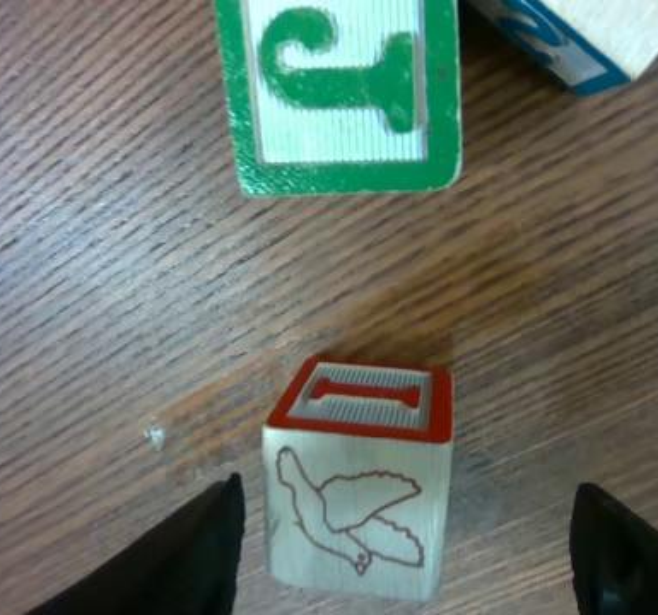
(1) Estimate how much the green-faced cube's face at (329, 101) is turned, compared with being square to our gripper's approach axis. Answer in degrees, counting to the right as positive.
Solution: -5
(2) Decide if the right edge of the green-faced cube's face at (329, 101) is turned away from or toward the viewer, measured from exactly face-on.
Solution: toward
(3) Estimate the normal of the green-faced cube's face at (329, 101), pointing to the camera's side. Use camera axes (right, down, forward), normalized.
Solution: x=-0.23, y=0.29, z=-0.93
